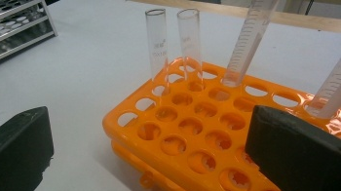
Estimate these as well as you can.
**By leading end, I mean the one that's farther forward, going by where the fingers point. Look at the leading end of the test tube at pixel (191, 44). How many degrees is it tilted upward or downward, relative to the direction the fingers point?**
61° down.

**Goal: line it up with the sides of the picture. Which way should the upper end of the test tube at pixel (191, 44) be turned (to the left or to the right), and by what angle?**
Turn it 5° right.

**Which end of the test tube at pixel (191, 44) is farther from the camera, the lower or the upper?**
Lower.

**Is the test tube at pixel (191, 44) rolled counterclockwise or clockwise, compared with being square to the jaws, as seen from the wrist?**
CCW.

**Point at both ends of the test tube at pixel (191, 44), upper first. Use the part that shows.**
(187, 8) and (194, 78)

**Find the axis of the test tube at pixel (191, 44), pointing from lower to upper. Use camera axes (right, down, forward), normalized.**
[-0.16, -0.73, -0.67]

